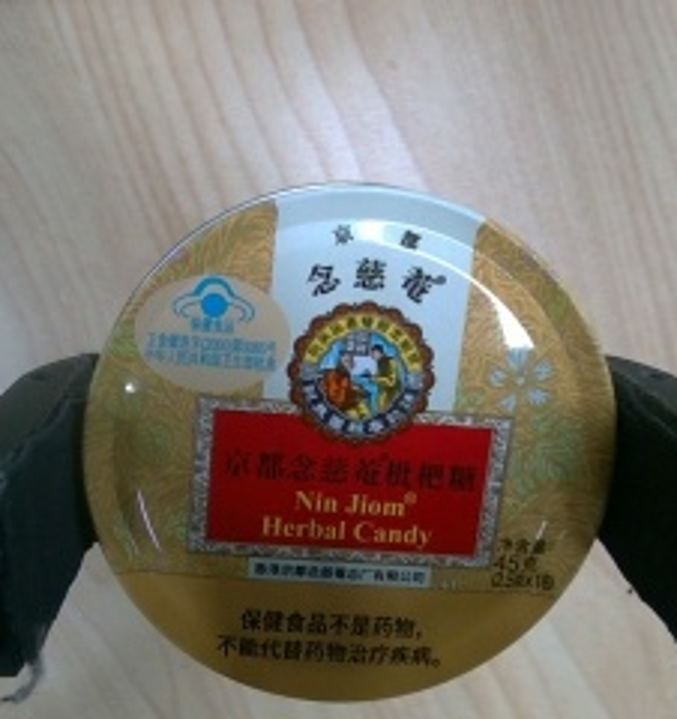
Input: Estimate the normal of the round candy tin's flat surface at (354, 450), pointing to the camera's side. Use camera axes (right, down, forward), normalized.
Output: x=0.11, y=0.16, z=-0.98
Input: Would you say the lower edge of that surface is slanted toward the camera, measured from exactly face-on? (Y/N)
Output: N
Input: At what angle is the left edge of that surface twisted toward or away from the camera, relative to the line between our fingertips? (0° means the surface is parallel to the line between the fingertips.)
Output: Toward by 2°
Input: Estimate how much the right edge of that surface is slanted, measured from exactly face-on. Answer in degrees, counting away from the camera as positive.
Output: 8
